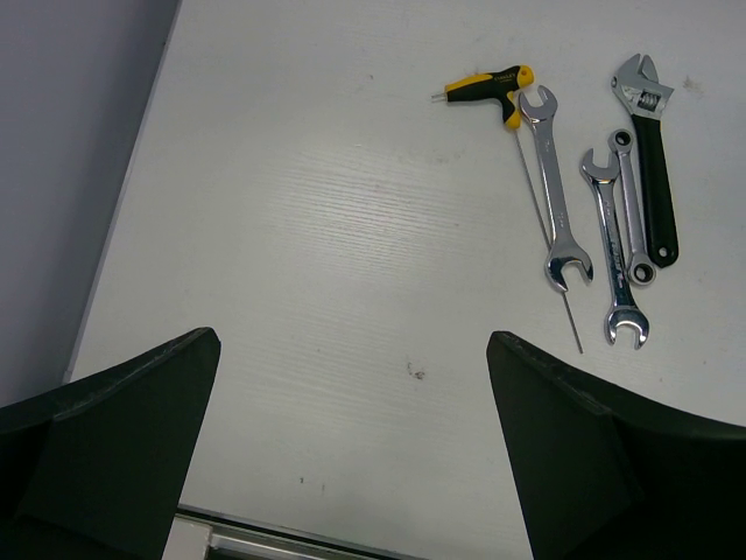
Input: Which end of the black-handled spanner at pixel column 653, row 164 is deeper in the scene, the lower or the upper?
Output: The upper end
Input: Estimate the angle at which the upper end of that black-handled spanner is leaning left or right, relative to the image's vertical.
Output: Left by 7 degrees
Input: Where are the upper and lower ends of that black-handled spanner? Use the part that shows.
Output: column 639, row 54 and column 666, row 267
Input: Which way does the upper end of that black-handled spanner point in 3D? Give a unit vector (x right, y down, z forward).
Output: x=-0.03, y=-0.99, z=0.16
